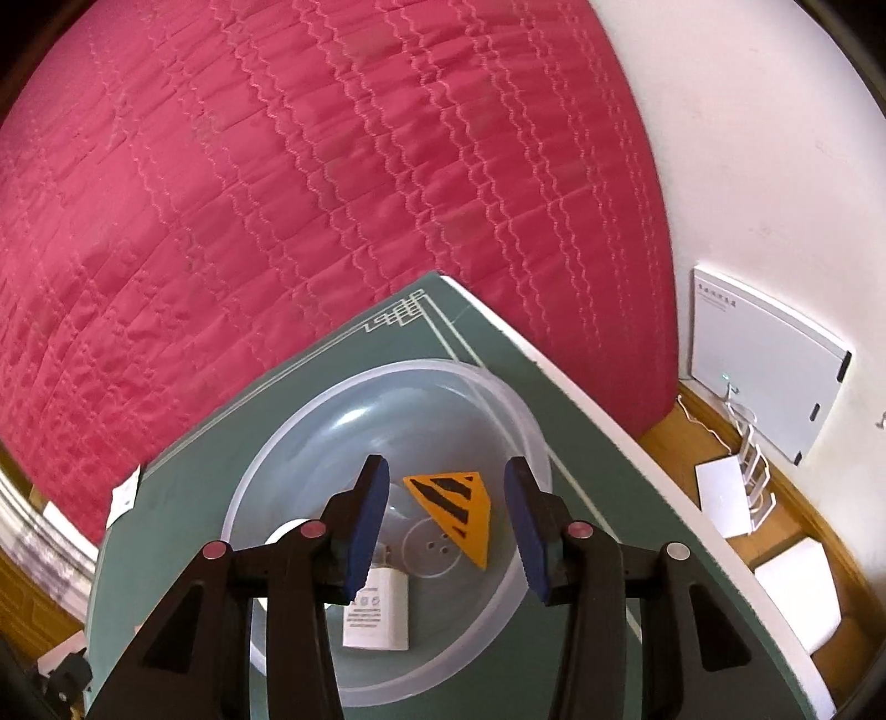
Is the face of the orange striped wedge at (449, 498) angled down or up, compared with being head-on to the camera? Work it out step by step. Normal (right, down, forward): (-0.28, -0.78, -0.56)
Result: Up.
